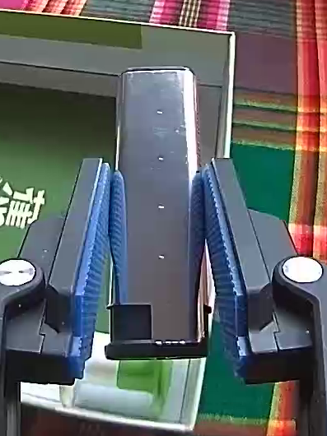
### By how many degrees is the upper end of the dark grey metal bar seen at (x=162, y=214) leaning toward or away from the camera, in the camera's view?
24° away from the camera

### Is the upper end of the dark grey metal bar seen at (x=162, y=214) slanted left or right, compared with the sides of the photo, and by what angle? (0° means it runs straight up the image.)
1° left

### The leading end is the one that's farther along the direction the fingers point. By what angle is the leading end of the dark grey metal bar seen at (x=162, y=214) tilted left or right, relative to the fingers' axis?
1° left

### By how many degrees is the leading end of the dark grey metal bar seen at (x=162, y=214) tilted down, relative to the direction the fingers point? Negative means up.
-34

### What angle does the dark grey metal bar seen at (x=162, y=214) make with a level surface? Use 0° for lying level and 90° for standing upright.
2°

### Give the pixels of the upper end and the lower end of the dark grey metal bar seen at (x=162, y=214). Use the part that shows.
(x=158, y=68) and (x=164, y=359)

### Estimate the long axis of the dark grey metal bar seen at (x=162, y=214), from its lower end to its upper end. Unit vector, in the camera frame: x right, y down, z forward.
x=-0.02, y=-0.93, z=0.37

